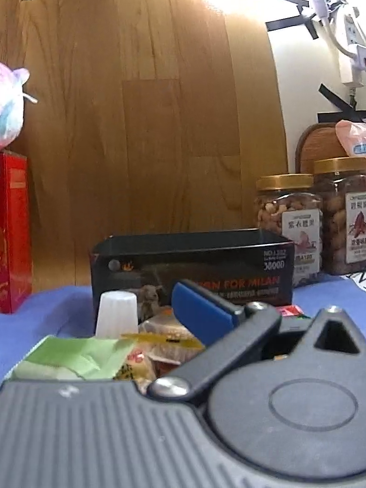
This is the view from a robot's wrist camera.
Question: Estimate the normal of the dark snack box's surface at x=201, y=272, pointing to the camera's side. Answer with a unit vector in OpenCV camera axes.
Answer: [0.07, 0.14, -0.99]

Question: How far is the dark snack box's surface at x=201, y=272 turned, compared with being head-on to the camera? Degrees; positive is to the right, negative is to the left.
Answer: 7

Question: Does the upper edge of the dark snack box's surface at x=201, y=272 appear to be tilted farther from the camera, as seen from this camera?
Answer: no

